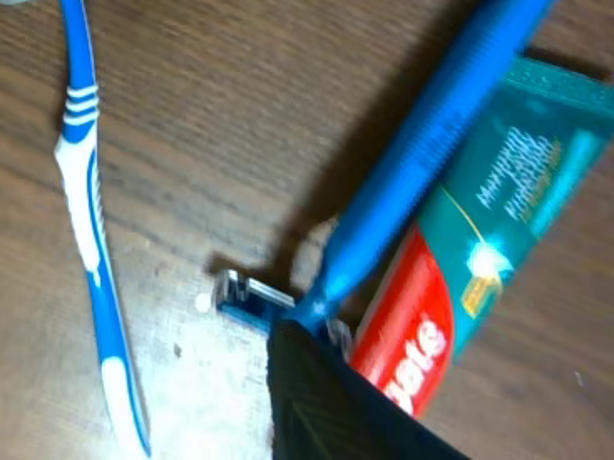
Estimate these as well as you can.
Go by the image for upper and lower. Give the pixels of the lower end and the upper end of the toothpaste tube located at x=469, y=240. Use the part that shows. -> x=372, y=388 and x=579, y=73
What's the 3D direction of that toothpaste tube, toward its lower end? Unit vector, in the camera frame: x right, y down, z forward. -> x=-0.48, y=0.86, z=0.16
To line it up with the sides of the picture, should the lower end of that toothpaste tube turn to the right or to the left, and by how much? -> turn it 33° to the right
